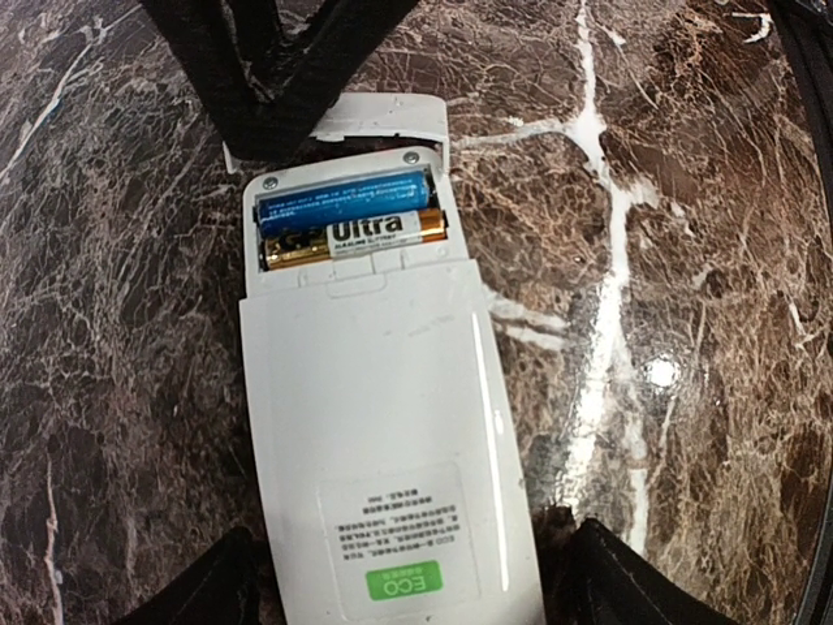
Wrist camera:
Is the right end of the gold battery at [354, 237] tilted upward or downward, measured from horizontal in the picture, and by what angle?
10 degrees upward
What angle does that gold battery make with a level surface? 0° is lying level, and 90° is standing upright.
0 degrees
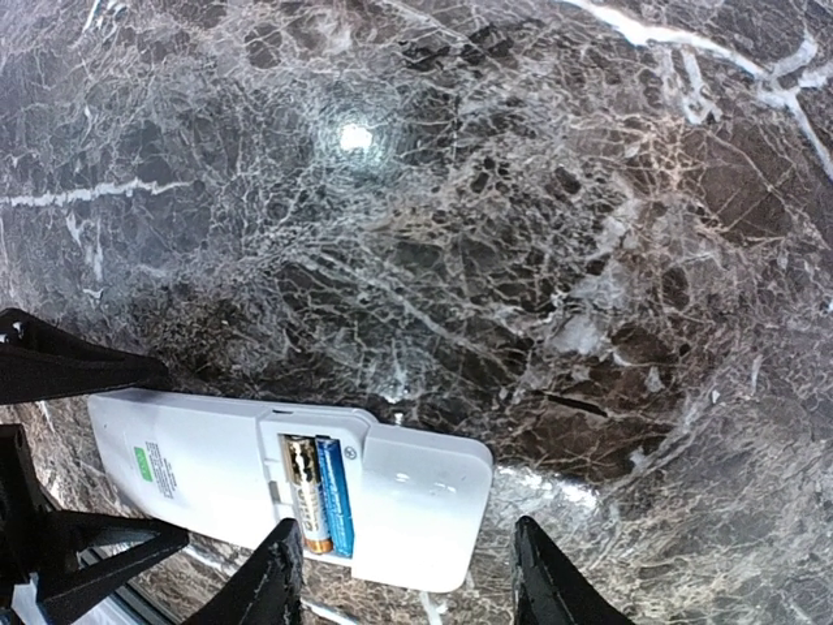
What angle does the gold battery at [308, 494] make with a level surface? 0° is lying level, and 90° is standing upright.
0 degrees
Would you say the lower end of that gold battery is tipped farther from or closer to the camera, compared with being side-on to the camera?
Farther from the camera
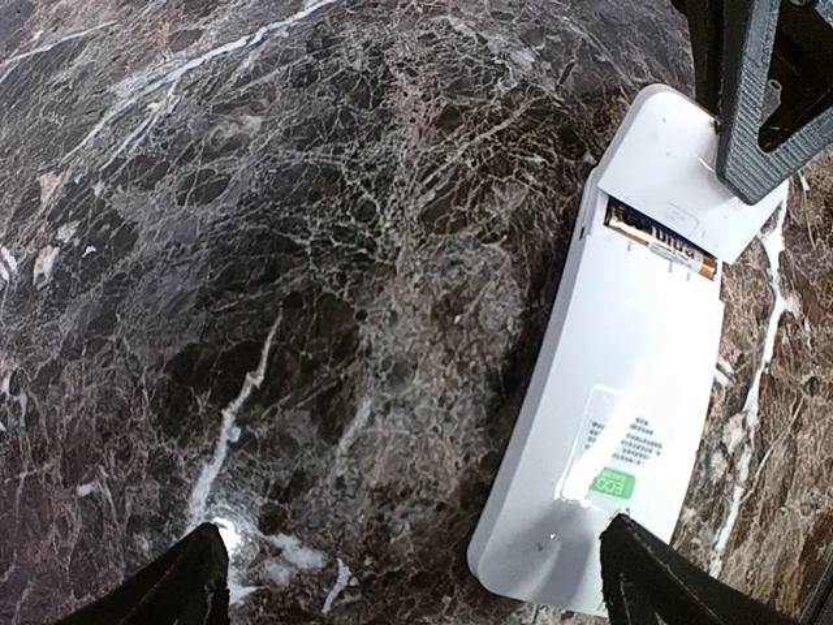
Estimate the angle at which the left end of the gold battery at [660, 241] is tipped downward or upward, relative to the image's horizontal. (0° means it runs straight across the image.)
29 degrees upward
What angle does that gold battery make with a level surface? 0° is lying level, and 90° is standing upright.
0 degrees
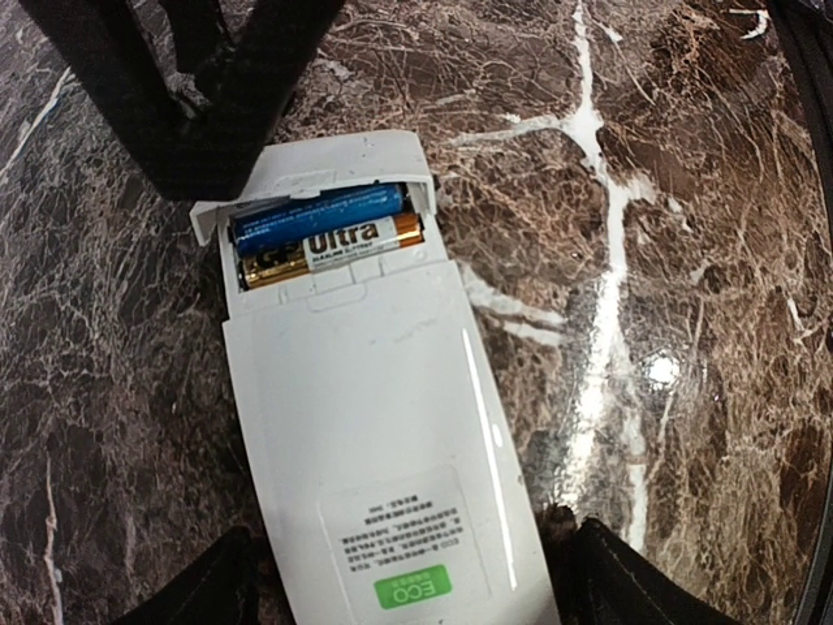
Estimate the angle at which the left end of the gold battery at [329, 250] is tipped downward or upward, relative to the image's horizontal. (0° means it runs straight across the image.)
16 degrees downward
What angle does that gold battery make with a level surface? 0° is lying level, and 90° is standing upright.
0 degrees
